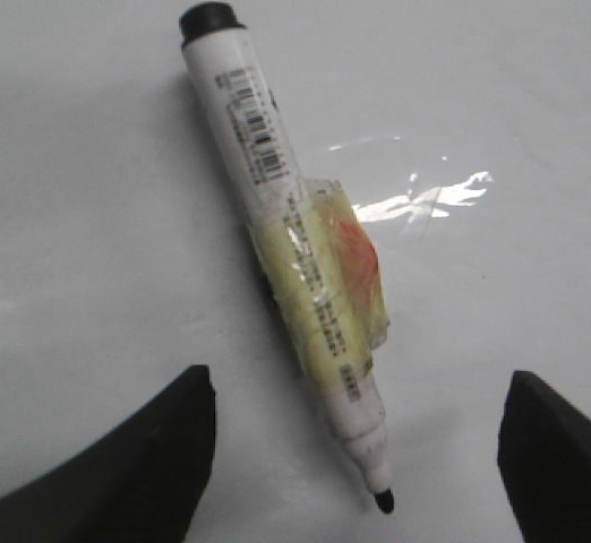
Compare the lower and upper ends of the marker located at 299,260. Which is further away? The lower end.
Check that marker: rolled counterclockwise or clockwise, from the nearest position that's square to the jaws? Counterclockwise.
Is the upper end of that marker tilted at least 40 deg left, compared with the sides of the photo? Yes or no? No.
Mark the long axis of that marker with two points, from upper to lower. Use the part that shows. 202,3 and 392,511
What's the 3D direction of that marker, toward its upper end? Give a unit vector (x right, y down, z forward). (-0.35, -0.92, -0.18)
